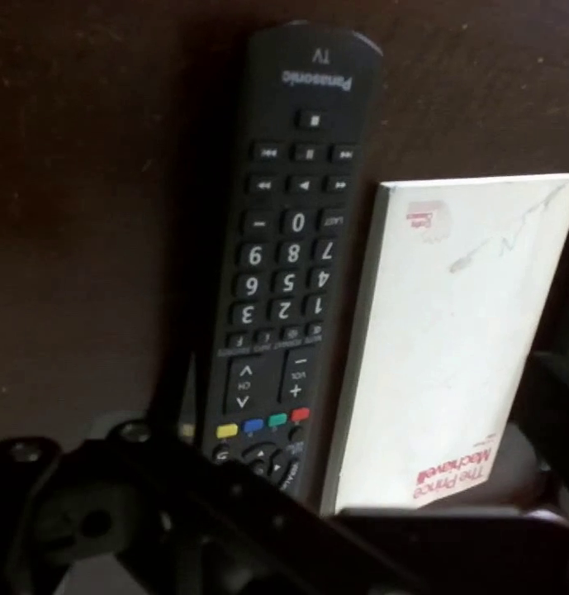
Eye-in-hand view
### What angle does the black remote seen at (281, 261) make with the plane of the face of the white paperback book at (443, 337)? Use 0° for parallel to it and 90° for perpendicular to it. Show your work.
Ends: lower (249, 487); upper (315, 23)
Axis, upper to lower (right, down, forward): (-0.13, 0.91, 0.38)
Other normal: (0.53, 0.39, -0.75)
Result: 0 degrees.

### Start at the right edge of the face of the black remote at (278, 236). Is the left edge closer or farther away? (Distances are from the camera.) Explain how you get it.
Normal (right, down, forward): (0.53, 0.39, -0.75)
Result: Closer.

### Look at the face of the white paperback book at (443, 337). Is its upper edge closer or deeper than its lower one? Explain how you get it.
Normal (right, down, forward): (0.53, 0.39, -0.75)
Result: Closer.

